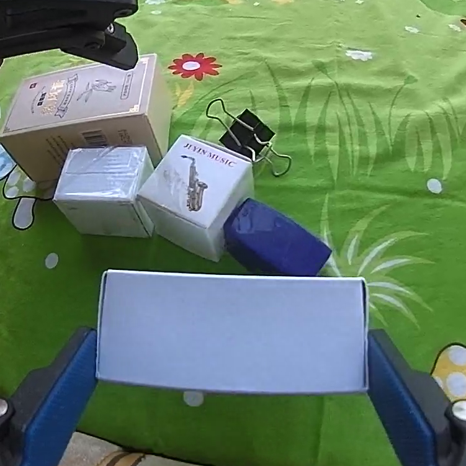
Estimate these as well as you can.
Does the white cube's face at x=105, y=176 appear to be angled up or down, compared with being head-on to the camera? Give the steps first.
Normal (right, down, forward): [-0.04, -0.44, -0.90]
Result: up
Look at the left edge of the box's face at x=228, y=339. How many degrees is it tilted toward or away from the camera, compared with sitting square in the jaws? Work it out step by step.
Normal (right, down, forward): [-0.05, -0.36, -0.93]
Line between the fingertips: [1.00, 0.00, 0.01]
Result: 3 degrees away
